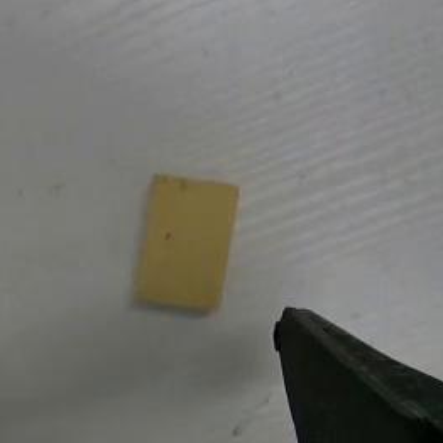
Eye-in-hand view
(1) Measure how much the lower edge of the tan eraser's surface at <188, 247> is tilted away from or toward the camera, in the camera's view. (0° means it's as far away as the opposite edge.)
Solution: Away from the camera by 8°
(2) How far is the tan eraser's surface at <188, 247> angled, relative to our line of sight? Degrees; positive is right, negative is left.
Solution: 3
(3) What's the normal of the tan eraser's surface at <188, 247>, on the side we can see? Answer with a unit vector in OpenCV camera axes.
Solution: x=0.10, y=0.09, z=-0.99
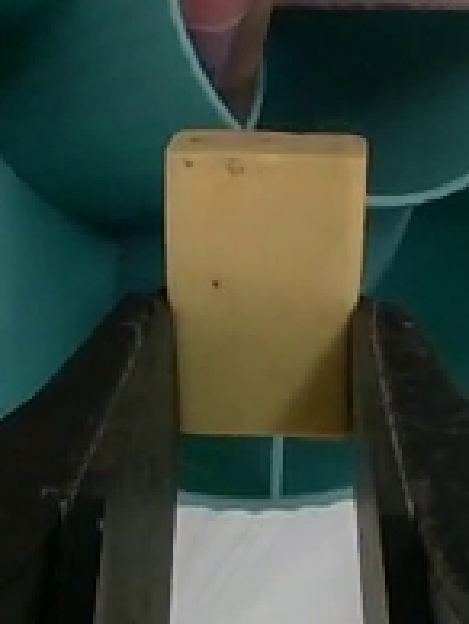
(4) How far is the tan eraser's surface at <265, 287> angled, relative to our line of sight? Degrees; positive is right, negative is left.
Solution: -2
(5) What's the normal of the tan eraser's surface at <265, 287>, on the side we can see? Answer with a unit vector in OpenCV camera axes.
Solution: x=-0.05, y=0.36, z=-0.93
